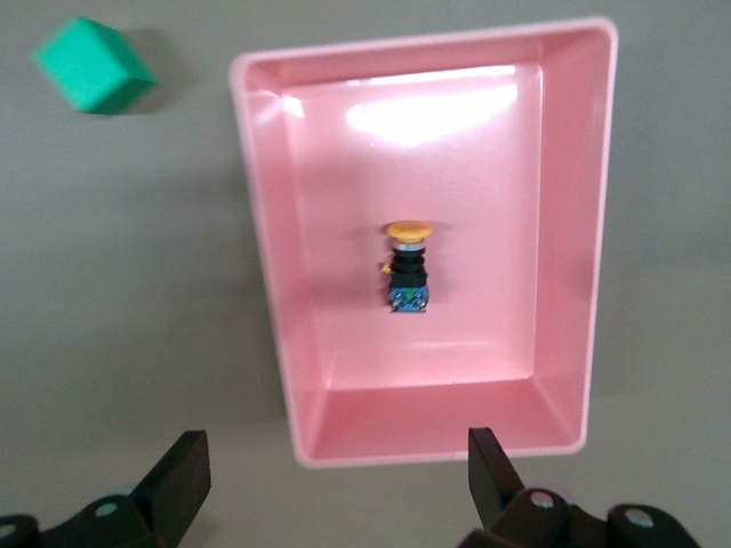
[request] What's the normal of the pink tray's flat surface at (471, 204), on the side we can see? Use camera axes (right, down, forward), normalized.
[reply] x=-0.06, y=0.31, z=-0.95
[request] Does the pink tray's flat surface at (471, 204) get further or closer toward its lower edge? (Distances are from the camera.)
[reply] Further
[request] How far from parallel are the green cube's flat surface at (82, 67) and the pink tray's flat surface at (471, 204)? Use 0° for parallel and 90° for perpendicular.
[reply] 2°
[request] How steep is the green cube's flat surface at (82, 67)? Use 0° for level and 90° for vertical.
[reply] 1°
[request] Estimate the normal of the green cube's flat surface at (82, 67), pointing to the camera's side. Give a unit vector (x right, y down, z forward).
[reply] x=-0.02, y=0.31, z=-0.95
